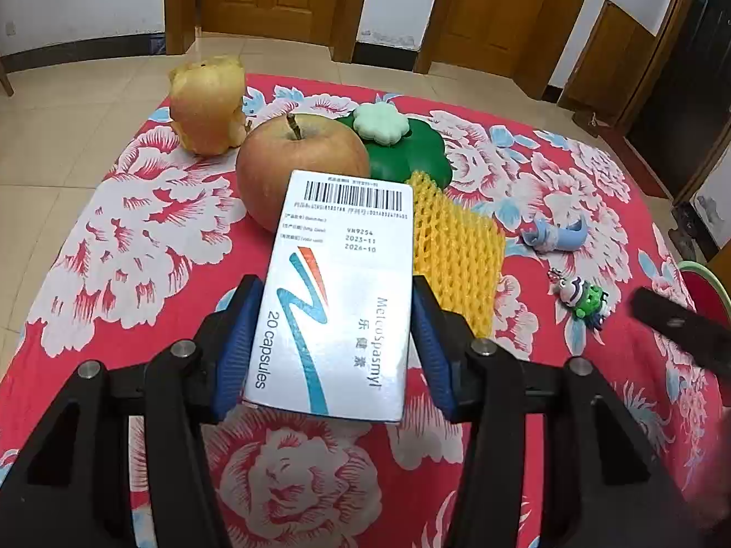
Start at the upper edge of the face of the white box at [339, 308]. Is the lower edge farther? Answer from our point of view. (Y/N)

N

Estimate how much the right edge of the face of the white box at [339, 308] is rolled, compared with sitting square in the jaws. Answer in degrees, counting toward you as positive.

-2

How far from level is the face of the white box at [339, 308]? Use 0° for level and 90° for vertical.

13°

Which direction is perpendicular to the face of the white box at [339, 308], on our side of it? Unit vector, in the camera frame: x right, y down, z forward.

[0.12, -0.35, -0.93]

